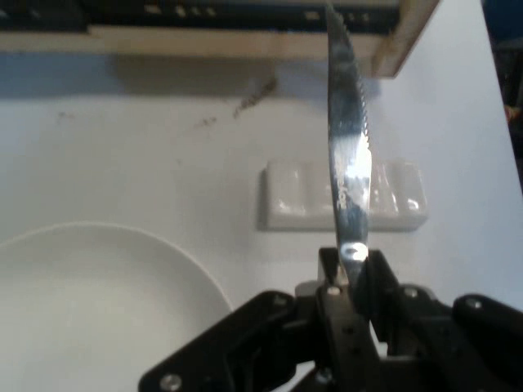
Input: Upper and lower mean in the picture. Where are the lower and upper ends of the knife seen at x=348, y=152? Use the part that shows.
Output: x=356, y=293 and x=341, y=3
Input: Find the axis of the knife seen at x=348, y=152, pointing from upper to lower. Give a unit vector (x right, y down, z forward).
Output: (0.01, 0.98, -0.21)
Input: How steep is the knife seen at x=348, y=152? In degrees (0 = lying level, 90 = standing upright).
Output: 9 degrees
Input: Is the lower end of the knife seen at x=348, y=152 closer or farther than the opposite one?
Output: Closer
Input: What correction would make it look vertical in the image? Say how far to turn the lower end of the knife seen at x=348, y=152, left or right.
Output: Turn it 3 degrees left
